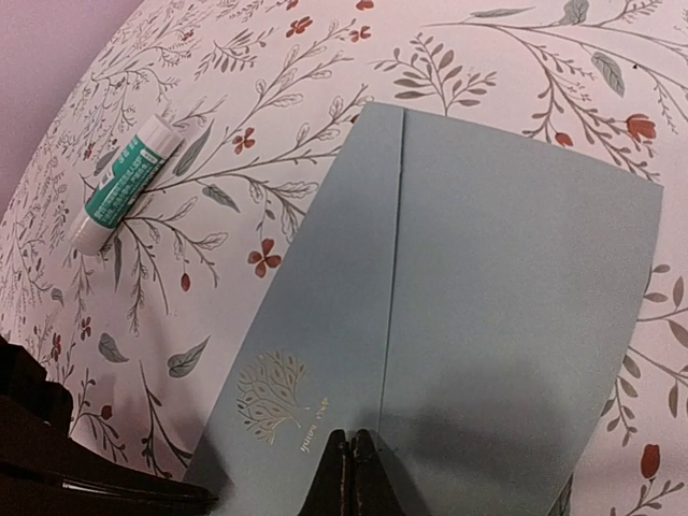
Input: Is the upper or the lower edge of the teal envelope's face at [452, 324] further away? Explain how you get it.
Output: Normal (right, down, forward): x=-0.40, y=-0.31, z=-0.86
Result: Upper.
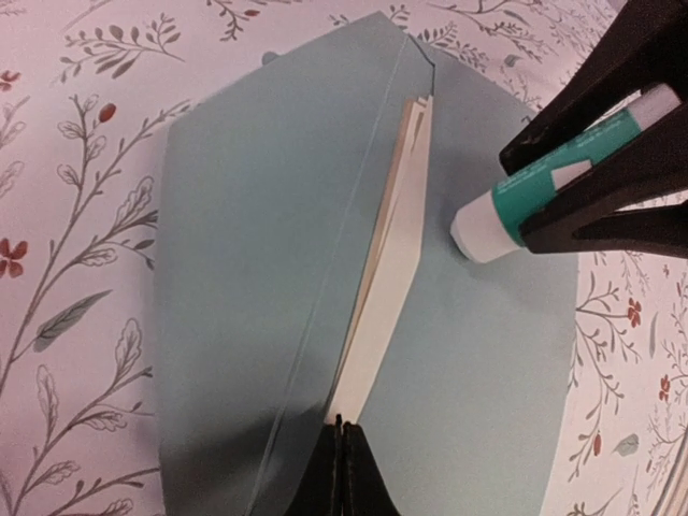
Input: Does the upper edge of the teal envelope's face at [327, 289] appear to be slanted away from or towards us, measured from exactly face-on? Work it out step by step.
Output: Normal (right, down, forward): x=0.32, y=-0.26, z=-0.91
Result: Away.
